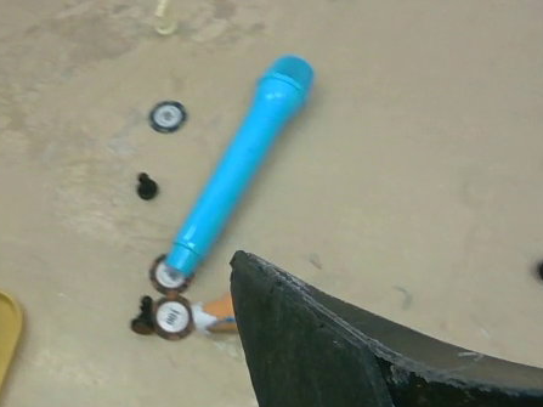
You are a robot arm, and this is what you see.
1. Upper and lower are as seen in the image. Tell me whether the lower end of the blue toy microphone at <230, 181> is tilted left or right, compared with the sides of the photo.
Left.
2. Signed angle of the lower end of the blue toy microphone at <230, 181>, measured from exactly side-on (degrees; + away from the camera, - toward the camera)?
-22
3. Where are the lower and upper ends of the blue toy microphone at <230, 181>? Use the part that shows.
<162, 293> and <303, 59>
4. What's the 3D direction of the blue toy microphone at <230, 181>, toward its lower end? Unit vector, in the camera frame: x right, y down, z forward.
x=-0.45, y=0.82, z=-0.35
